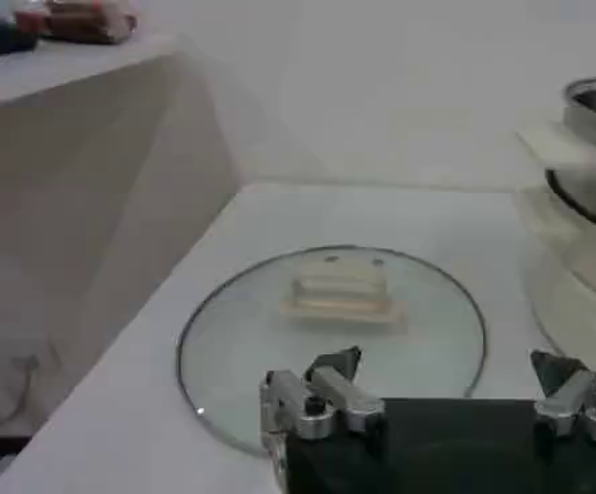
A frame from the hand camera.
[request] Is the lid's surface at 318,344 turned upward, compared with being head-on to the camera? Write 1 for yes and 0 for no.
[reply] 1
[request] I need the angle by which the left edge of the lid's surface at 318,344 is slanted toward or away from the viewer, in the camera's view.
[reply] 6 degrees away from the viewer
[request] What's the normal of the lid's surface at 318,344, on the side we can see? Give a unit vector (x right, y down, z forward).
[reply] x=-0.08, y=-0.84, z=-0.54
